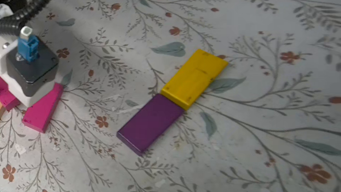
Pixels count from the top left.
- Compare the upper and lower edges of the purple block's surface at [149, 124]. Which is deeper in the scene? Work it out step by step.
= Normal (right, down, forward): (0.23, -0.42, -0.88)
Result: Upper.
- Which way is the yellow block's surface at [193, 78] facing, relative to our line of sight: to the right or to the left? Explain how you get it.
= Normal (right, down, forward): (0.21, -0.43, -0.88)
Result: Right.
